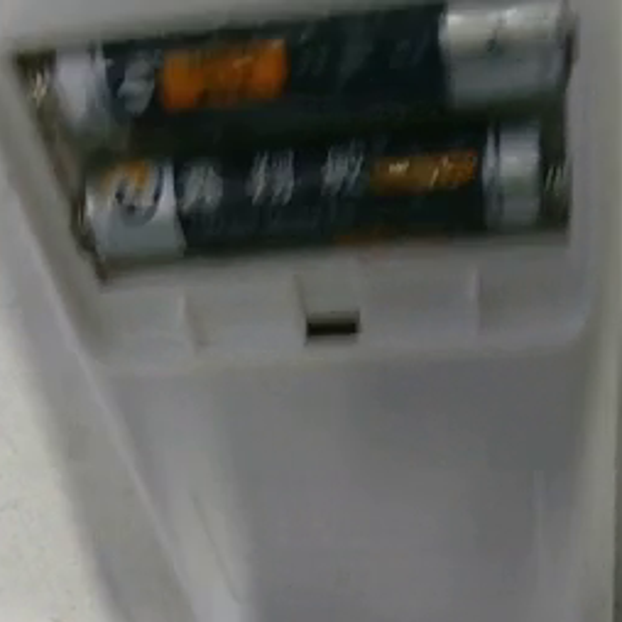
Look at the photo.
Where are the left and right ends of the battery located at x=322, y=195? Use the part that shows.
x=77, y=224 and x=564, y=169
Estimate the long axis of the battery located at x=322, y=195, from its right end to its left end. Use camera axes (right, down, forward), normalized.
[-0.96, 0.09, 0.26]
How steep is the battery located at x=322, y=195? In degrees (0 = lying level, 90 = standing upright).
0°
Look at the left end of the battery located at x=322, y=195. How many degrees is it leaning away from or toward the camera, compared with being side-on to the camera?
away by 15°
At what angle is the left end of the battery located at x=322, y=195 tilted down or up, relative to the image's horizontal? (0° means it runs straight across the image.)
down by 6°
